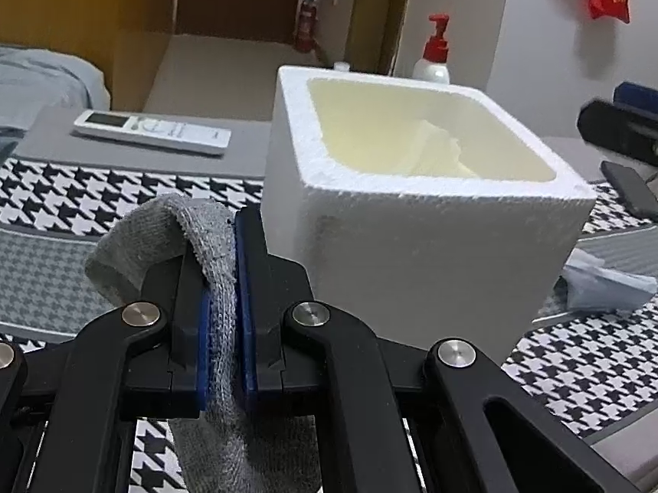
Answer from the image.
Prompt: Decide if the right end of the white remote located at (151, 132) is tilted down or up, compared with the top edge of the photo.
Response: Down.

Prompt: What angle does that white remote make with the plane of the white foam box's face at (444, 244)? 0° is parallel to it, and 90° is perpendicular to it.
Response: 2°.

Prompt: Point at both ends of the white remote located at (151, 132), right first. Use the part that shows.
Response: (229, 143) and (74, 121)

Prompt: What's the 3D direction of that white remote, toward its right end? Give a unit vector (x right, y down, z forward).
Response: x=0.97, y=0.10, z=0.23

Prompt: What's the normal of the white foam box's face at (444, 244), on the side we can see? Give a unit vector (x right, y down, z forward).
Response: x=0.15, y=0.62, z=-0.77

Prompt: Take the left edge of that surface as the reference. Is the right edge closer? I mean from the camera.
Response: No.

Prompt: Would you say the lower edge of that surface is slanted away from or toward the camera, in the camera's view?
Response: Away.

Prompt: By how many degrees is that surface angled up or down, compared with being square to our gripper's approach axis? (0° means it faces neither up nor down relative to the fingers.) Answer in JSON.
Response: {"direction": "down", "degrees": 5}

